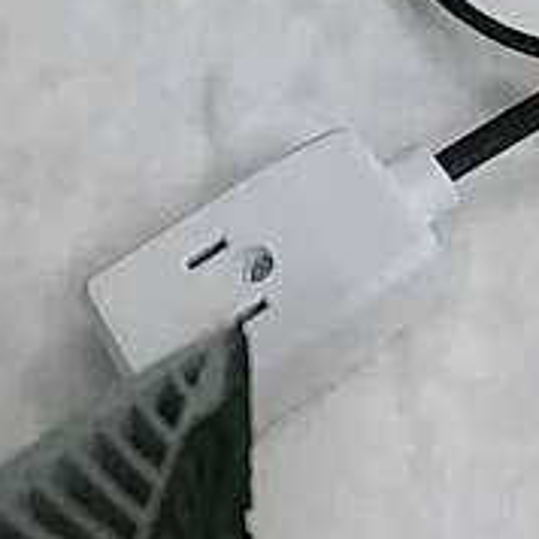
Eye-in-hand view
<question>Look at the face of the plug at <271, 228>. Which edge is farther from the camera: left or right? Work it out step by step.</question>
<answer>Normal (right, down, forward): x=-0.14, y=-0.36, z=-0.92
Result: The left edge.</answer>
